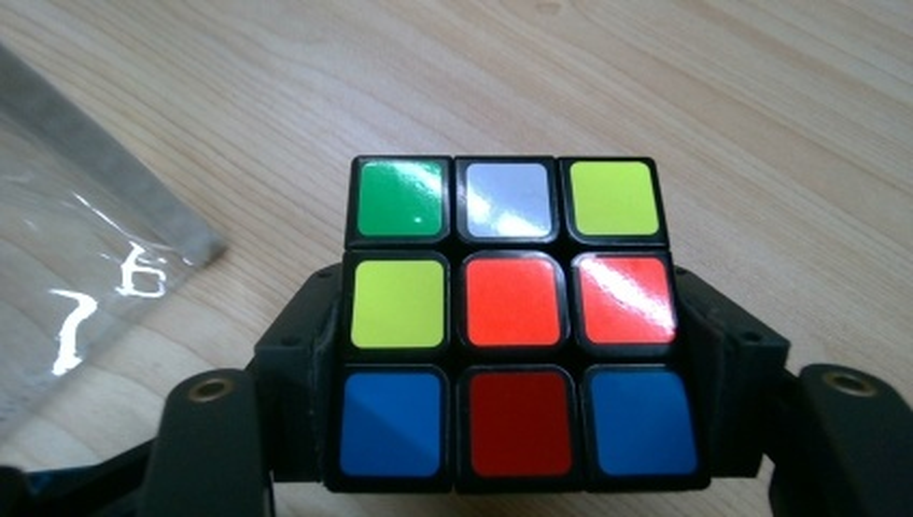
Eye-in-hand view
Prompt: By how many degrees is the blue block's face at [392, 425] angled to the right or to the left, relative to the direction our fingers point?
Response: To the left by 2°.

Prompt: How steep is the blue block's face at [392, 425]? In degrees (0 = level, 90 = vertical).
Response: 4°.

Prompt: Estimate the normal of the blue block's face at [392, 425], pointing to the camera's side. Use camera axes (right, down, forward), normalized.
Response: (-0.02, -0.39, -0.92)

